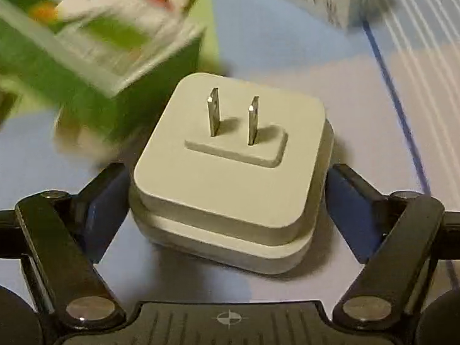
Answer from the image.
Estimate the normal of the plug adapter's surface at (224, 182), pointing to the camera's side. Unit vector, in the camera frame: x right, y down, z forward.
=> [-0.03, -0.48, -0.87]
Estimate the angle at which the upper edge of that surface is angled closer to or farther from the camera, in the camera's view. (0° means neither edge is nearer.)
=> farther by 28 degrees
